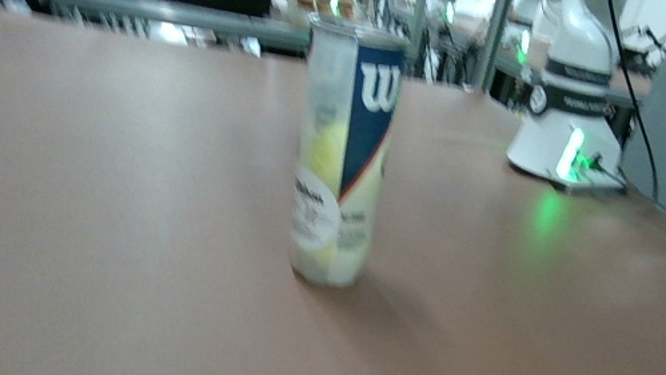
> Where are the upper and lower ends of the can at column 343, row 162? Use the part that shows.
column 363, row 24 and column 326, row 284
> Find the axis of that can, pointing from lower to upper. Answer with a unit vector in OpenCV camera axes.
x=0.14, y=-0.92, z=-0.36
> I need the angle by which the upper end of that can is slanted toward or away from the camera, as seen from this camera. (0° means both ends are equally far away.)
20 degrees toward.
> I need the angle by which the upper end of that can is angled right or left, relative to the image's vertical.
8 degrees right.
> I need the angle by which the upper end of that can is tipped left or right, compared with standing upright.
1 degree right.
